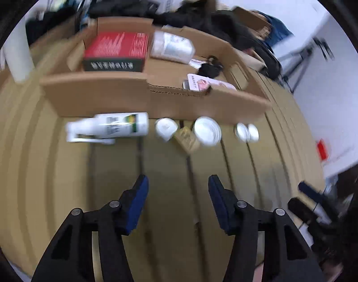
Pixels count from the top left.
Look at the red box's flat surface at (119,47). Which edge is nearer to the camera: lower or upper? Lower.
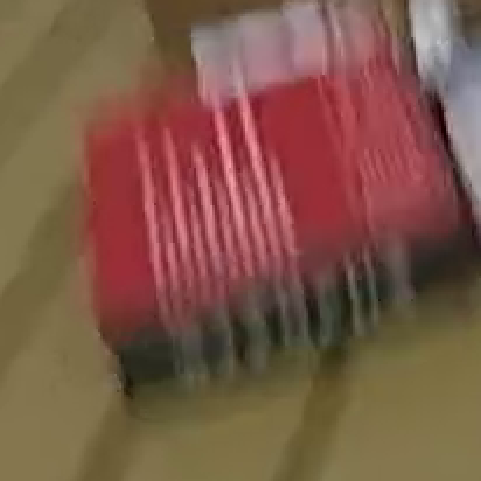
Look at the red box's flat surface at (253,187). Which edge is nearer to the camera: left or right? Right.
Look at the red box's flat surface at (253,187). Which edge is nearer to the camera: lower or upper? Lower.
